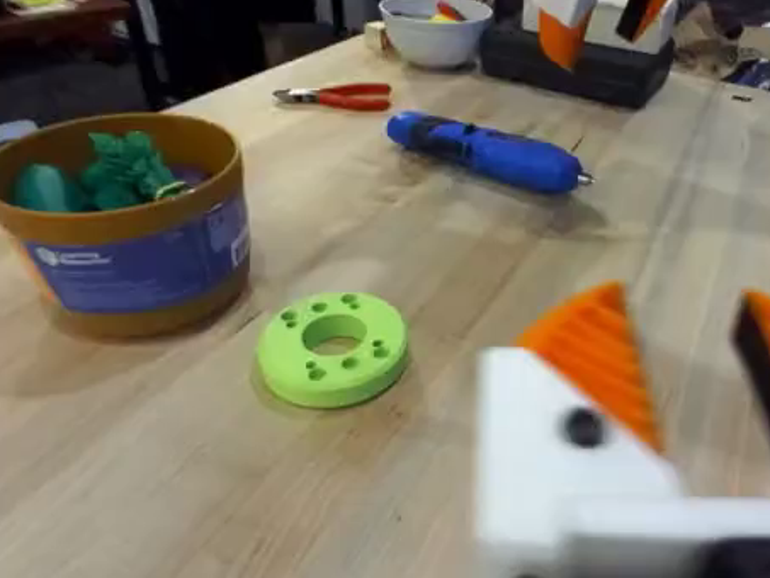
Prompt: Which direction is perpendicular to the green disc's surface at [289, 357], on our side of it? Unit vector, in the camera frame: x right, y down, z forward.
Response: x=-0.07, y=-0.79, z=-0.61

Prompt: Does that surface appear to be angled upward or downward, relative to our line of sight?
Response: up

